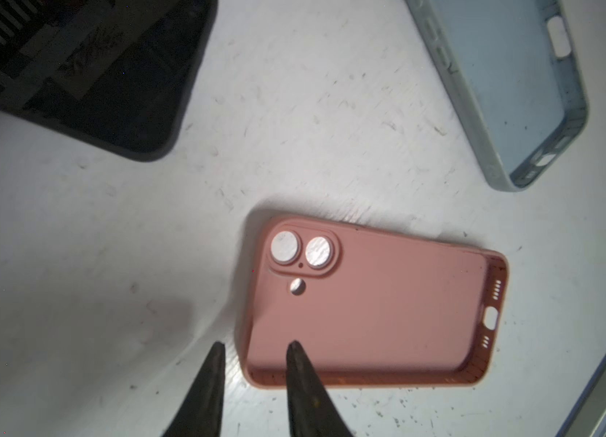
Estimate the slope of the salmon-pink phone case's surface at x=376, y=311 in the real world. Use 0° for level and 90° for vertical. 1 deg
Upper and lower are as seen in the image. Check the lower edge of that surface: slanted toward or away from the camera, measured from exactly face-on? away
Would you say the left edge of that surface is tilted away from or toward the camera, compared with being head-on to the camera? toward
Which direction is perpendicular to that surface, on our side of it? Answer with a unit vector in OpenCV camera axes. [0.40, 0.12, -0.91]
